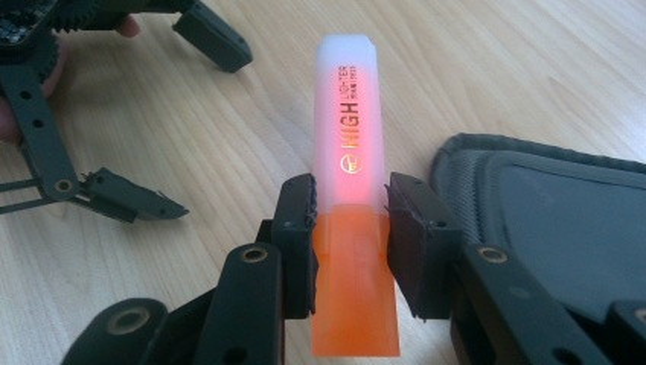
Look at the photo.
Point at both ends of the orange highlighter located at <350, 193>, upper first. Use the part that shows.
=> <344, 34> and <356, 355>
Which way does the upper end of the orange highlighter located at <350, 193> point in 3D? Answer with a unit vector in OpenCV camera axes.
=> x=0.00, y=-0.92, z=0.40
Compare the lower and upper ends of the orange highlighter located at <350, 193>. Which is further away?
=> the upper end
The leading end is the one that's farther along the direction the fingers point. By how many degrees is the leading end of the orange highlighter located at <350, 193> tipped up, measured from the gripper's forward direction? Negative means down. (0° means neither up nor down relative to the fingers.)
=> 49
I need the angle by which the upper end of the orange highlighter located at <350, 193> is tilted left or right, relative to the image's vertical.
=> 2° left
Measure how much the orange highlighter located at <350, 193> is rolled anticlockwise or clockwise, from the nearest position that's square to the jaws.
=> 0°
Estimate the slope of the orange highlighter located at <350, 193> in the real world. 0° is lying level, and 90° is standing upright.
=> 1°
